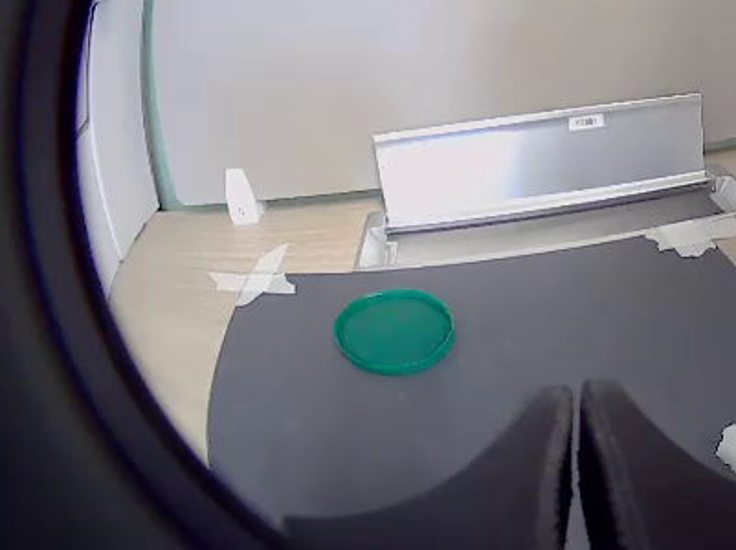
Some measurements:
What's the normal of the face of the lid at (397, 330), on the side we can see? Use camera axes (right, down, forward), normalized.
(-0.25, -0.82, -0.52)

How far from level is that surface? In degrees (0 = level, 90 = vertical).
1 deg

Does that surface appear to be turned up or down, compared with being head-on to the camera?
Up

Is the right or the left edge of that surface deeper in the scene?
The left edge

